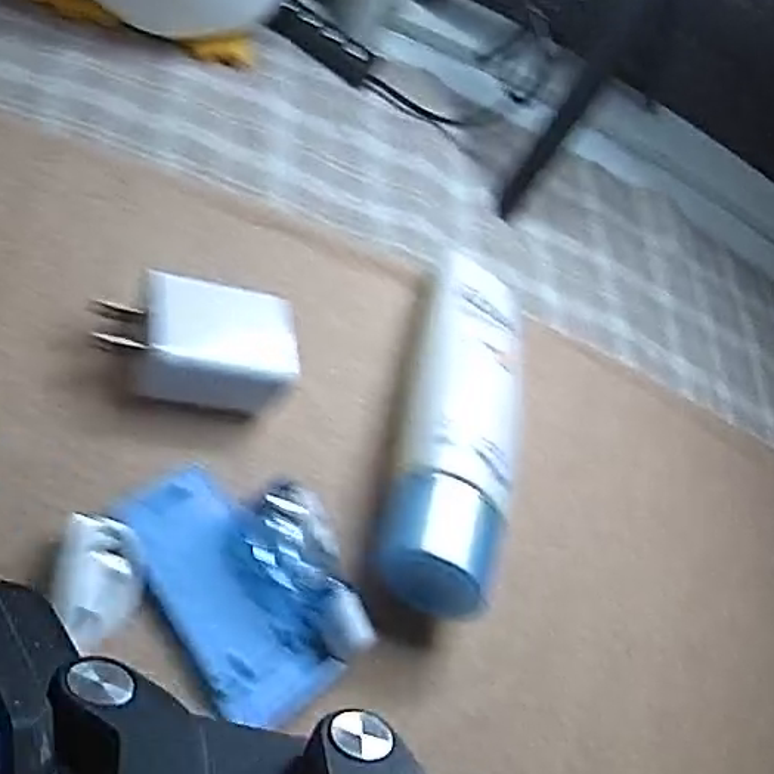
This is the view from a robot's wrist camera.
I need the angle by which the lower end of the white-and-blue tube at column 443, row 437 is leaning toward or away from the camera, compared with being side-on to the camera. Toward by 42°
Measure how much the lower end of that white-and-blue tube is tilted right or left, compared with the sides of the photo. Left by 10°
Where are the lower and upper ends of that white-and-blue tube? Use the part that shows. column 402, row 619 and column 464, row 252
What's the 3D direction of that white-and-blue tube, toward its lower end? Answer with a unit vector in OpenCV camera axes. [-0.15, 0.72, -0.68]
